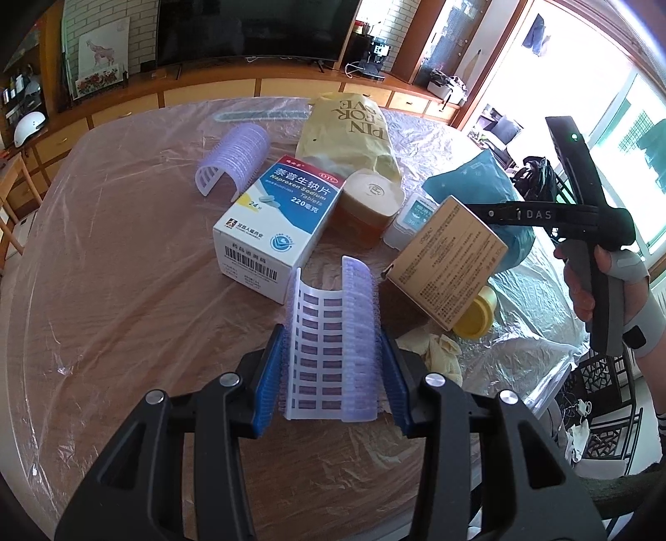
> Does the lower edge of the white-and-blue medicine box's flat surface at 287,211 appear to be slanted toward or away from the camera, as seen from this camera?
Toward
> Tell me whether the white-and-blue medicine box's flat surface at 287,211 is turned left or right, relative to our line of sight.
Right
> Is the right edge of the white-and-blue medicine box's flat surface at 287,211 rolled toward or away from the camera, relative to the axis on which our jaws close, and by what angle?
Away by 15°
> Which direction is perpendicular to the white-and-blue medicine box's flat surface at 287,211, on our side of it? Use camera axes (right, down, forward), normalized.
[0.28, -0.53, -0.80]
